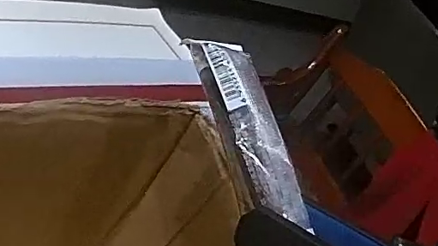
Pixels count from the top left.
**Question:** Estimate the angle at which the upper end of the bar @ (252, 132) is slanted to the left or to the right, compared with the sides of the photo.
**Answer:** 22° left.

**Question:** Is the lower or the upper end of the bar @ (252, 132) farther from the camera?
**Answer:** Upper.

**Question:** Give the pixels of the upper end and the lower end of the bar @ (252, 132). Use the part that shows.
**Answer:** (205, 31) and (288, 236)

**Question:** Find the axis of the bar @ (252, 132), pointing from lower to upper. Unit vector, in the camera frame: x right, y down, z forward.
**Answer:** [-0.42, -0.89, 0.18]

